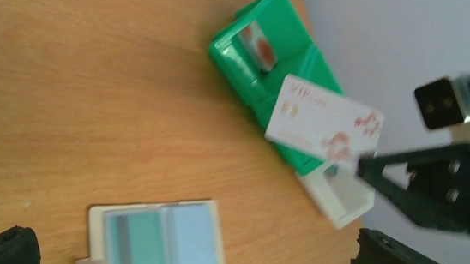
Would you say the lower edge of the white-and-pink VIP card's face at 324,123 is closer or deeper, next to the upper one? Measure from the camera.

closer

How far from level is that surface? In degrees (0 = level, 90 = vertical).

40°

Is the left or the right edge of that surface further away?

right

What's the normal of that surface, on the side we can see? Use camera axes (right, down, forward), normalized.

[0.20, -0.18, -0.96]

